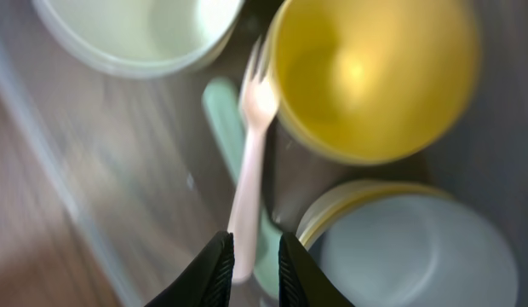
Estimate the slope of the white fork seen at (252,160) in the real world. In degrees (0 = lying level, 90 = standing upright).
2°.
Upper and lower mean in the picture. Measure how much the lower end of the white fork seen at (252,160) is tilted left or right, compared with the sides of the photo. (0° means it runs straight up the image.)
5° left.
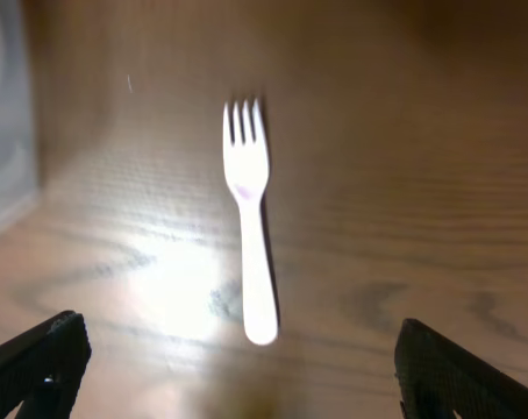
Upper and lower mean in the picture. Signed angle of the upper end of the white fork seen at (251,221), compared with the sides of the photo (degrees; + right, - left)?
-6
